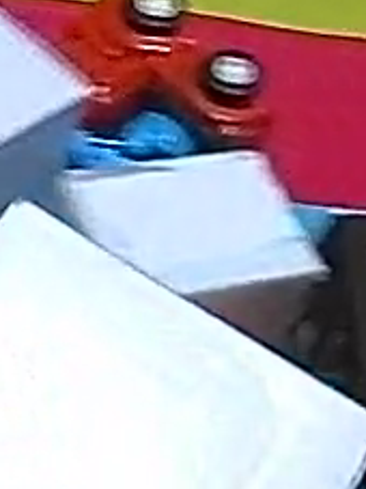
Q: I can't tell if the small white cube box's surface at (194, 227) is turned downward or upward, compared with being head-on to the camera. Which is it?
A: Up
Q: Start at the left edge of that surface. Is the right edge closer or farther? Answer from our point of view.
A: Farther
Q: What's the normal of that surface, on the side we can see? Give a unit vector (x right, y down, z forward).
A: [0.28, -0.60, -0.75]
